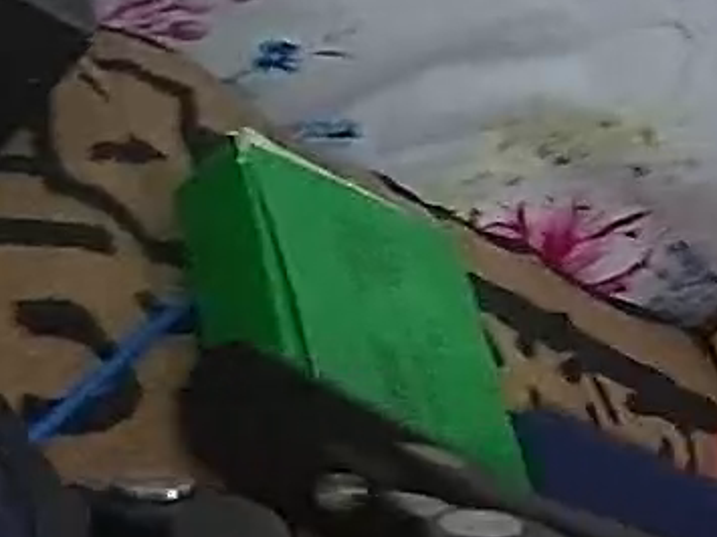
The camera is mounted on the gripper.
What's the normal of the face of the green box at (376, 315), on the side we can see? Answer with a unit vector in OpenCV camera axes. (0.73, -0.50, -0.47)
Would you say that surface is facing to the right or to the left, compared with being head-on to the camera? to the right
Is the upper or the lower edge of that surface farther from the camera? the upper edge
